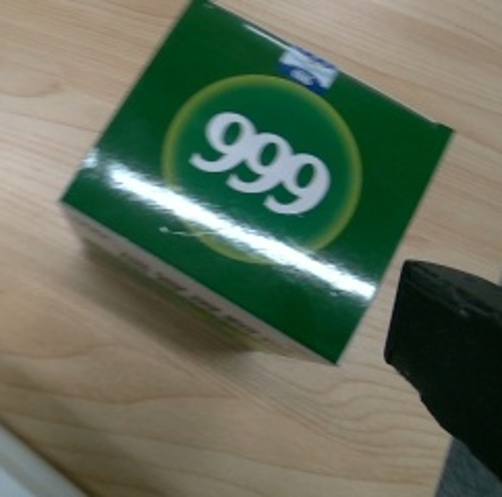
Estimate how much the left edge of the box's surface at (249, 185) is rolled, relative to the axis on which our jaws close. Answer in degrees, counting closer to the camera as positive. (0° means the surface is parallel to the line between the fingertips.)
-1
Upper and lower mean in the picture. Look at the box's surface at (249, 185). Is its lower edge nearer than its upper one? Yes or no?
Yes
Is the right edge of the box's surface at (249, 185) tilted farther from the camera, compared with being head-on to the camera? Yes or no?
Yes
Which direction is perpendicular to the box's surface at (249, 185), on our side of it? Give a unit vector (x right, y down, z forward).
[0.26, -0.14, -0.96]
